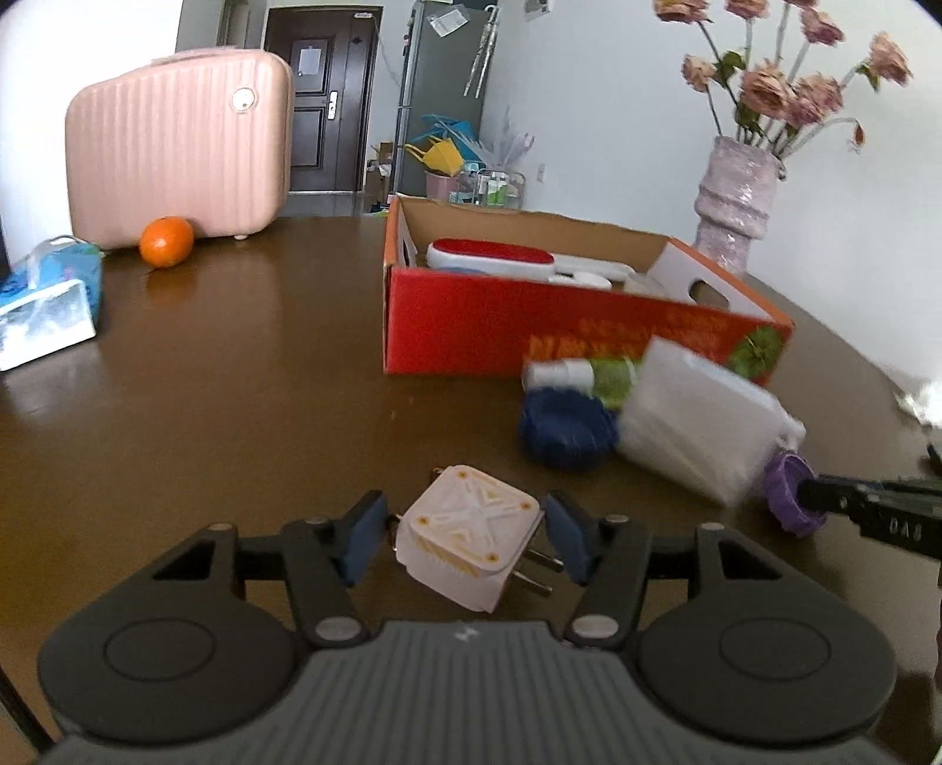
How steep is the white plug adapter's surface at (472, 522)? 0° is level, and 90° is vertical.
4 degrees.
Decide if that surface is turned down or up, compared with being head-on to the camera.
Up.
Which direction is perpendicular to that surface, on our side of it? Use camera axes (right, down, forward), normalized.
[0.17, -0.77, -0.61]
